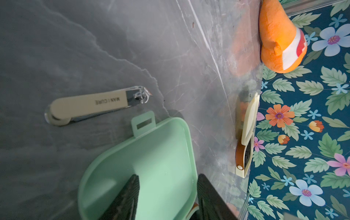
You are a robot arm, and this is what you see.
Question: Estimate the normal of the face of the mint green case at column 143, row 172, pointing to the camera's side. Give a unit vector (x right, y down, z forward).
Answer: [0.76, 0.08, -0.65]

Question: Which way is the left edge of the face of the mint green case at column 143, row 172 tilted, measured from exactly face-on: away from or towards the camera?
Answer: Towards the camera

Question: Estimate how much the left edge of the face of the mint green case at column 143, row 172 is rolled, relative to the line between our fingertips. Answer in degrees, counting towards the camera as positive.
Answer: 47

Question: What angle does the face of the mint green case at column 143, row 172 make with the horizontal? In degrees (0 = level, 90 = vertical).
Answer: 2°

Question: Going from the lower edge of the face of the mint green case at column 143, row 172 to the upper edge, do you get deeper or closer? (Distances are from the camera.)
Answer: Closer

